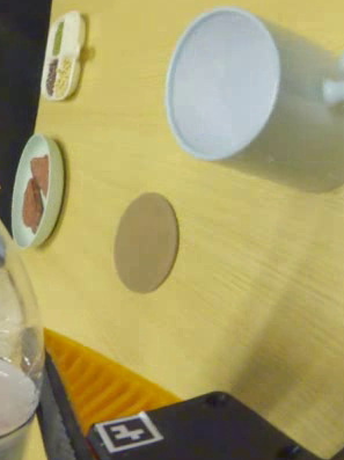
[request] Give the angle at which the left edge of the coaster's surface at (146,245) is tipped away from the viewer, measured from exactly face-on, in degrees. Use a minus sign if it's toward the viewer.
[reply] 54
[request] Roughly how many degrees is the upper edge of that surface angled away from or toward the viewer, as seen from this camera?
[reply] away from the viewer by 6 degrees
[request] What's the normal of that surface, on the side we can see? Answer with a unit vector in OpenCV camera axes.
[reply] x=-0.77, y=-0.07, z=-0.63
